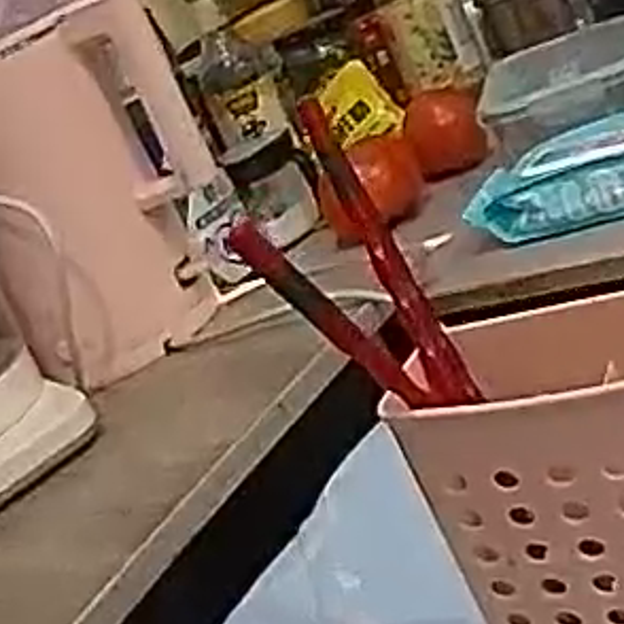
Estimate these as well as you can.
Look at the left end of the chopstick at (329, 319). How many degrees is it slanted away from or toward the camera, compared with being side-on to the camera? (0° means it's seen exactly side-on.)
25° toward the camera
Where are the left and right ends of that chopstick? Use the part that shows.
(229, 226) and (431, 410)
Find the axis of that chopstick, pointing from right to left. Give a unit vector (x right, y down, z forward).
(-0.68, -0.60, -0.41)
